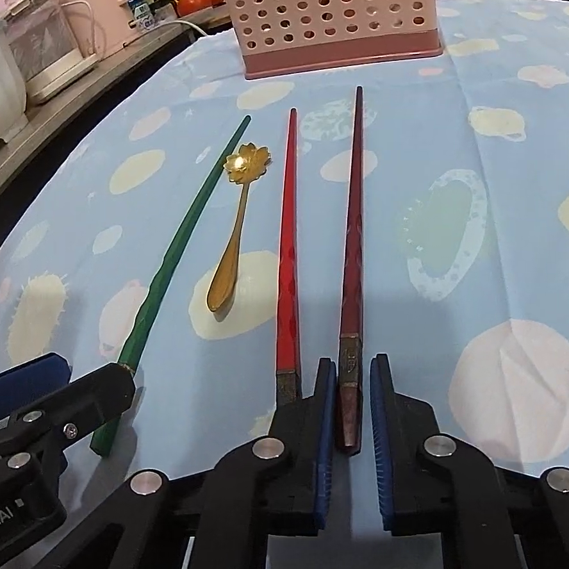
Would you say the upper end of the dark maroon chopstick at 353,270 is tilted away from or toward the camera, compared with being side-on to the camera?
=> away from the camera
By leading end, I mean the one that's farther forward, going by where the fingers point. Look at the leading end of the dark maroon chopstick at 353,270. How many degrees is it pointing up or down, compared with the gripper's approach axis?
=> 35 degrees up
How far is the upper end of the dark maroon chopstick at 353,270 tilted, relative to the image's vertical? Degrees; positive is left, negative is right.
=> -2
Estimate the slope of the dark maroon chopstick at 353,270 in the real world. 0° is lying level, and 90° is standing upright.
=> 1 degree
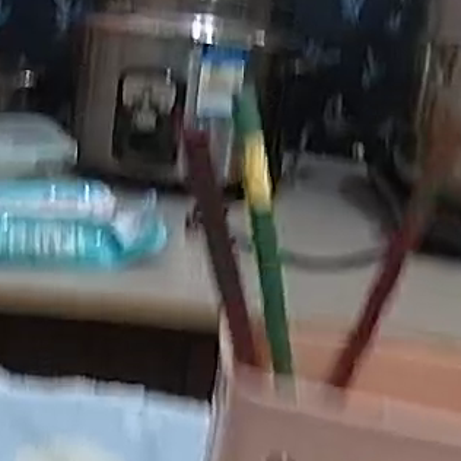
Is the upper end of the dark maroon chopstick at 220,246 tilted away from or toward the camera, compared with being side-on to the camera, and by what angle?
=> 32 degrees toward the camera
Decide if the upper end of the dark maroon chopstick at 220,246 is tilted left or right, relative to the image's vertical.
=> left
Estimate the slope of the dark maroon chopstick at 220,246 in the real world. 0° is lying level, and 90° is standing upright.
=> 67 degrees
